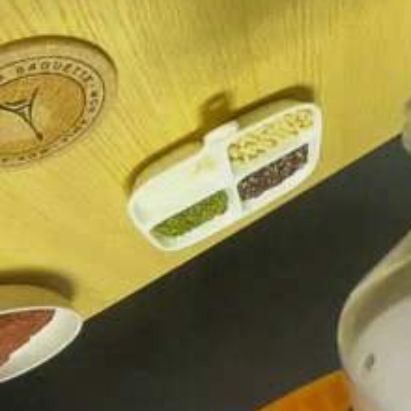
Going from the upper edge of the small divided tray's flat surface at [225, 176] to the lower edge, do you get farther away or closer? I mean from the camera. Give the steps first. Normal (right, down, forward): (0.54, 0.70, -0.47)
Result: farther away
